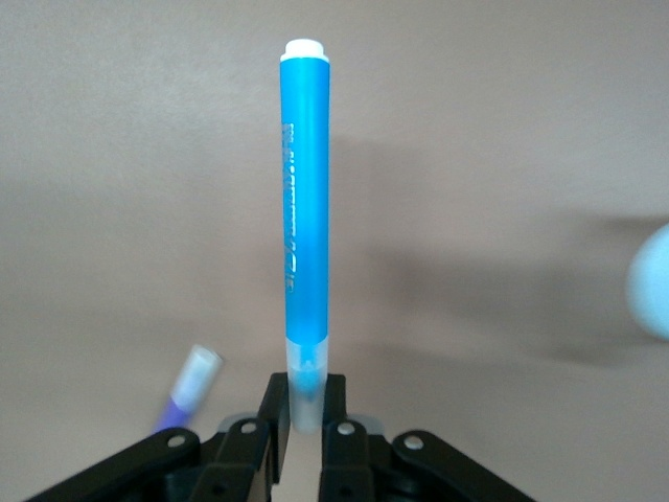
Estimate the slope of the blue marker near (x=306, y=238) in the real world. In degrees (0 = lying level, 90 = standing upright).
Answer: 7°
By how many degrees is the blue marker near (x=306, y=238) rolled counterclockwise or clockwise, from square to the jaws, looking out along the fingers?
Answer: 2° CW
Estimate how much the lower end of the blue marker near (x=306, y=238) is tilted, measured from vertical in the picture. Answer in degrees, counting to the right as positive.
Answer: 0
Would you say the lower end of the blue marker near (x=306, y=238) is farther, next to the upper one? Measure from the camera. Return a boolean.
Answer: true
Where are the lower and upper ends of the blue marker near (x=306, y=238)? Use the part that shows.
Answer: (x=307, y=432) and (x=305, y=39)
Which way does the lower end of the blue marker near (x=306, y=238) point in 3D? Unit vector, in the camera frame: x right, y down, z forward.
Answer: (-0.01, 0.96, 0.29)
